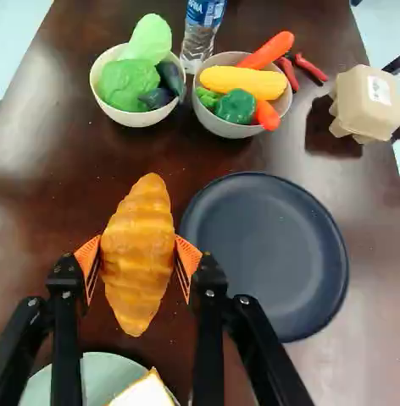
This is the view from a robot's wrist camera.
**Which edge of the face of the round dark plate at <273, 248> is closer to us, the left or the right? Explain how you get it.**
Normal (right, down, forward): x=0.27, y=-0.33, z=-0.91
Result: The left edge

